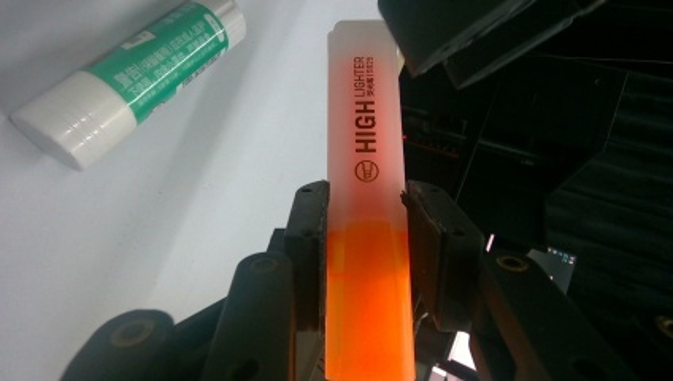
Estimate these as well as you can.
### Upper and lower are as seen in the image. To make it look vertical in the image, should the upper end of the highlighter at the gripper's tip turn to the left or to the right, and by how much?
Turn it right by 3 degrees.

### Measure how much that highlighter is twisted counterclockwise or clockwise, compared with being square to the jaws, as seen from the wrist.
CCW by 2 degrees.

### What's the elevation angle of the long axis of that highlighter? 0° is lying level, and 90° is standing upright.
25 degrees.

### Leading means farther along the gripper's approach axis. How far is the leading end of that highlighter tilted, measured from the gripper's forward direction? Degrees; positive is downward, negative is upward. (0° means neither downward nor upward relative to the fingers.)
-57

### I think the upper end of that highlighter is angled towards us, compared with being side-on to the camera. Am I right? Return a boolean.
False

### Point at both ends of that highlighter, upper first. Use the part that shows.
(356, 20) and (373, 380)

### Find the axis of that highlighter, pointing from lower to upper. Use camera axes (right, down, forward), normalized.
[-0.02, -0.97, 0.25]

